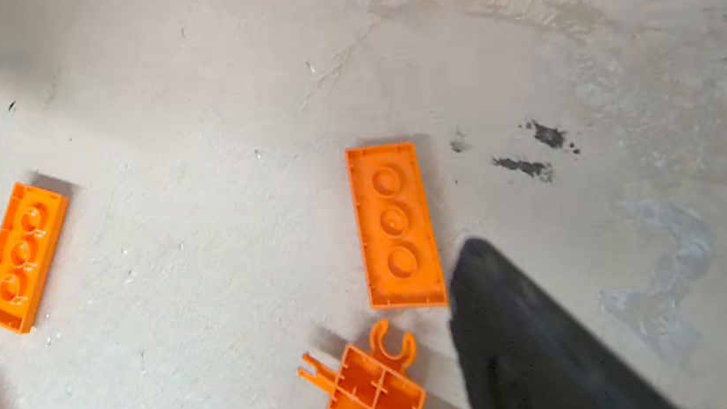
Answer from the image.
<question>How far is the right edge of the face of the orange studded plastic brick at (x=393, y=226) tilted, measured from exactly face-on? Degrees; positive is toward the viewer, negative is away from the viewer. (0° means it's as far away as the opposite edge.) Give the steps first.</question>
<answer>Normal (right, down, forward): (-0.07, -0.15, -0.99)
Result: 2</answer>
